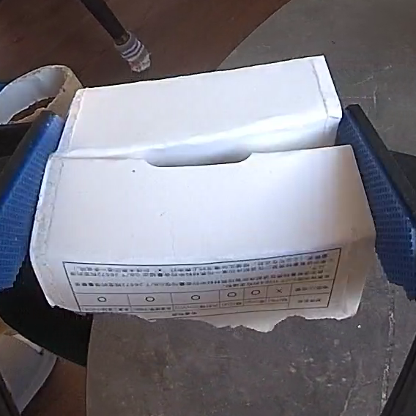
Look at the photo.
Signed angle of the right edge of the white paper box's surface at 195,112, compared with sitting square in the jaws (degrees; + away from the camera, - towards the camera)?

-8

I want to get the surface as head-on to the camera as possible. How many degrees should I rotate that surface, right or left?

Turn it 11° right

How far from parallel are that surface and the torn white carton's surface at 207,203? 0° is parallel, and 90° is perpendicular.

5°

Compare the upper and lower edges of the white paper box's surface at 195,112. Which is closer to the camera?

Lower

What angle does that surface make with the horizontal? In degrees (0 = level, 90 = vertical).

10°

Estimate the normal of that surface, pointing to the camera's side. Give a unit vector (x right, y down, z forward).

x=-0.12, y=-0.50, z=-0.86

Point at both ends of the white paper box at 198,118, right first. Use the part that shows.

339,97 and 56,130

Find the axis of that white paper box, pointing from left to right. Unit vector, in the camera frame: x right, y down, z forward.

x=0.99, y=-0.11, z=-0.05

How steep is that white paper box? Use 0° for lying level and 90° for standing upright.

6°

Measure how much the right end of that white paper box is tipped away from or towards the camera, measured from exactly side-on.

3° towards

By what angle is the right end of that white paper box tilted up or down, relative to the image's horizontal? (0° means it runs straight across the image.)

7° up

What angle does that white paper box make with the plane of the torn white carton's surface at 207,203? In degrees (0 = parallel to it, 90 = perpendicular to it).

2°

